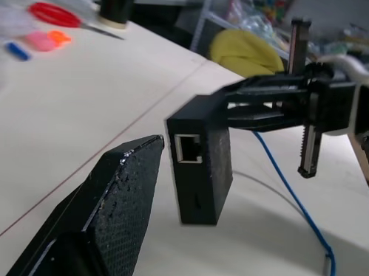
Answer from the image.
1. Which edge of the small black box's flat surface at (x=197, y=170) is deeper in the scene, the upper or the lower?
Lower
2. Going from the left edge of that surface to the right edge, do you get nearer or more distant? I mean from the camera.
Nearer
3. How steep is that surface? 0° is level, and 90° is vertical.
84 degrees
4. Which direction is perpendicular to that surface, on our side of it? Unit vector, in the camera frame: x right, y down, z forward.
(-0.24, 0.39, -0.89)
